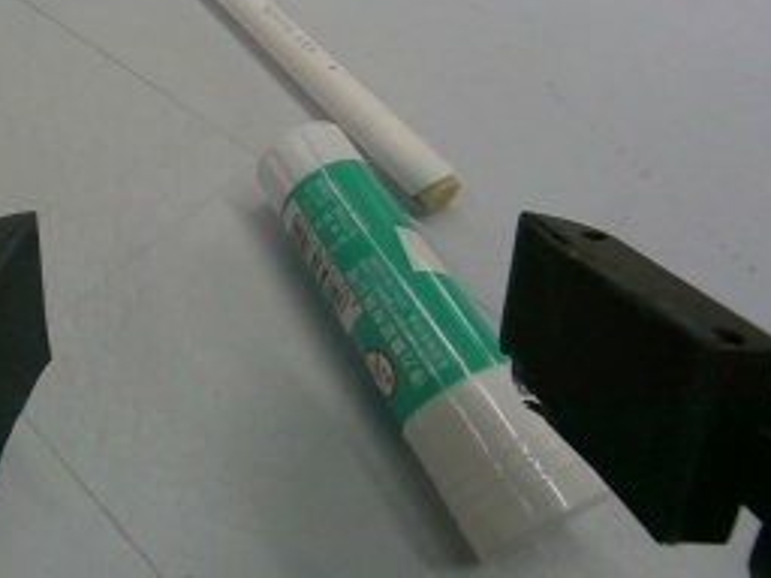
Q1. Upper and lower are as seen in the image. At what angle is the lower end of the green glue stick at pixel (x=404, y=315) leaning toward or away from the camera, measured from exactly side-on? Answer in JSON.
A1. {"direction": "toward", "degrees": 21}

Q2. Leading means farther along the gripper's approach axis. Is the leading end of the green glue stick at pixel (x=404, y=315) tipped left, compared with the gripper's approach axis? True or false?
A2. True.

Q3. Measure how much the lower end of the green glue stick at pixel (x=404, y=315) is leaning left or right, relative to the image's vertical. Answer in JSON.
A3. {"direction": "right", "degrees": 31}

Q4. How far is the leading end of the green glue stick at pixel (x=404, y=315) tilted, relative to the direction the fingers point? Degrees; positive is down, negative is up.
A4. -35

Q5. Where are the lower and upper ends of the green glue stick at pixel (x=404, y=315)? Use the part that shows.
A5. (x=536, y=534) and (x=292, y=130)

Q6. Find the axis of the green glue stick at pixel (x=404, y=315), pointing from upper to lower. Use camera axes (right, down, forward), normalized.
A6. [0.46, 0.80, -0.37]

